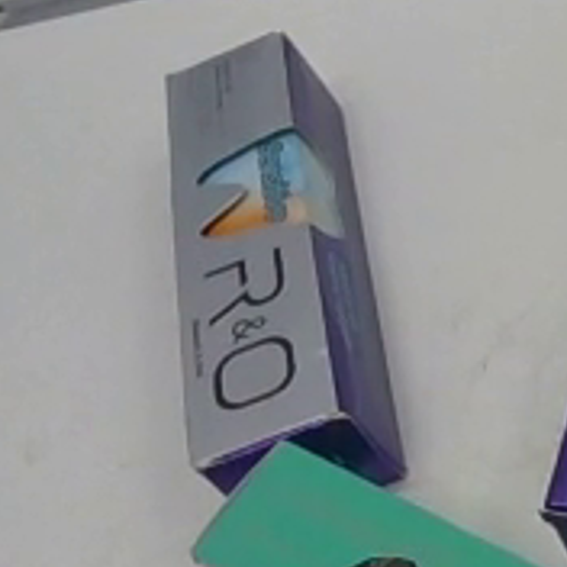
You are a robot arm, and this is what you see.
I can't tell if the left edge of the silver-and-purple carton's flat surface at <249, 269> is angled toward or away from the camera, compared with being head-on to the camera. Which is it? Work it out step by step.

Normal (right, down, forward): (-0.47, -0.61, -0.63)
Result: Away from the camera

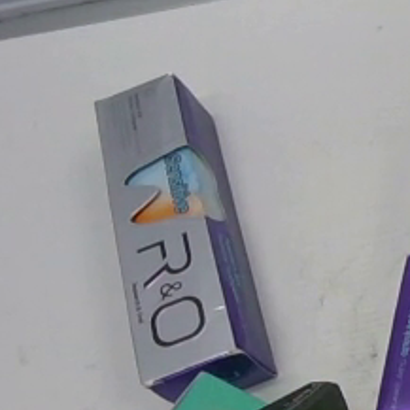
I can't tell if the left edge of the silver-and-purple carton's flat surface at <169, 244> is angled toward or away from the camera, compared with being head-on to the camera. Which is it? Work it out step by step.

Normal (right, down, forward): (-0.43, -0.53, -0.73)
Result: Away from the camera

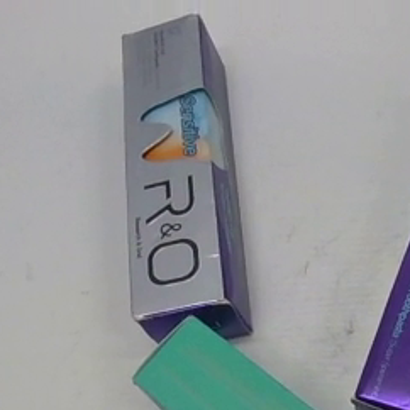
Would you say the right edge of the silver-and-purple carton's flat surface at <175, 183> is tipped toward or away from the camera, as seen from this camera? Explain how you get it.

Normal (right, down, forward): (-0.30, -0.57, -0.76)
Result: Toward the camera

